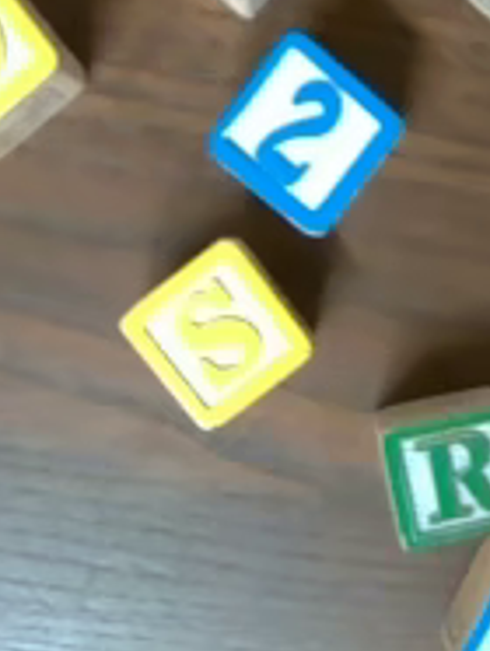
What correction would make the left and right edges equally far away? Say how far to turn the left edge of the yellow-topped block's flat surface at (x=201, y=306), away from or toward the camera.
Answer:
Turn it 5° toward the camera
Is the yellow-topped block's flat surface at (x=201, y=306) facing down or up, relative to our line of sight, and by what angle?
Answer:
4° down
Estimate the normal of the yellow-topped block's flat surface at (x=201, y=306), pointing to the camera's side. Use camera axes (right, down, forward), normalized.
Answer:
(-0.04, 0.09, -1.00)
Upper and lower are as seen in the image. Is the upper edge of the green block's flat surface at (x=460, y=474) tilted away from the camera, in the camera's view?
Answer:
No
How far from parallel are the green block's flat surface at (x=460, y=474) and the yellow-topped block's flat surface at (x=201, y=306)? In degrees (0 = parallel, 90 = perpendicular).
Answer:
1°
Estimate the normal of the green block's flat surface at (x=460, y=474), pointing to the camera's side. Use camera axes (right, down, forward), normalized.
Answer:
(-0.06, 0.09, -0.99)
